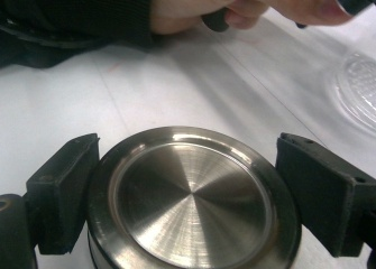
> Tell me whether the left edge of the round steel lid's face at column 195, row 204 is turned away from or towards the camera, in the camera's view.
Towards.
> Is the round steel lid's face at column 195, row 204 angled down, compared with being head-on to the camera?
No.
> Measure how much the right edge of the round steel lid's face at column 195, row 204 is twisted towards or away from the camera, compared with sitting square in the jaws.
2 degrees away.
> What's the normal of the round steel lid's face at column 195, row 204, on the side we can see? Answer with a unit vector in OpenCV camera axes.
[0.11, -0.69, -0.71]
